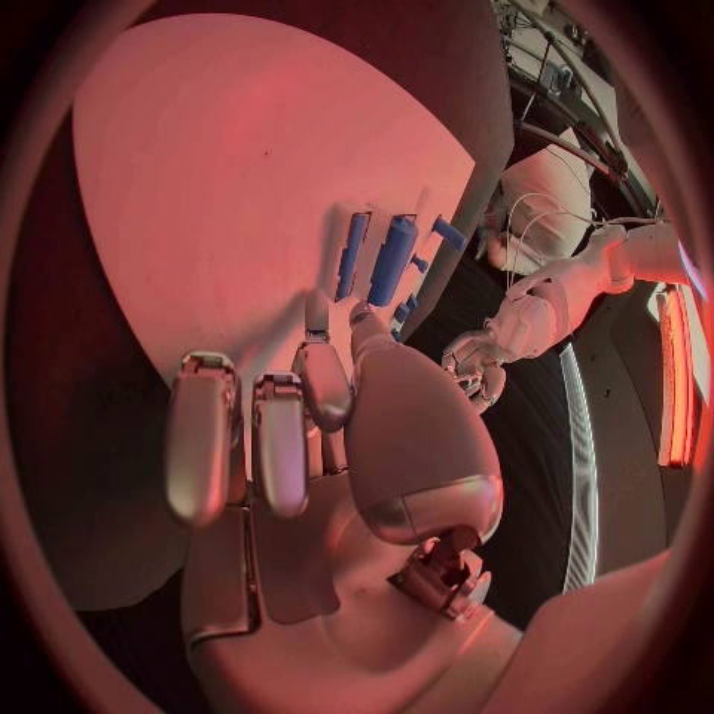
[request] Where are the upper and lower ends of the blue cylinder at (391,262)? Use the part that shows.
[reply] (408,219) and (375,305)
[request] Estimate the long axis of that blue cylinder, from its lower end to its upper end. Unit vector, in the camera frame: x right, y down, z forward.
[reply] x=0.28, y=-0.57, z=-0.77
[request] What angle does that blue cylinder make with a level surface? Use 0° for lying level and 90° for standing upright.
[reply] 3 deg
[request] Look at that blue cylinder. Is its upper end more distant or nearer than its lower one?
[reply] nearer
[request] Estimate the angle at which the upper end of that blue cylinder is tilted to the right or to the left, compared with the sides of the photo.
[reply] 21 deg to the right
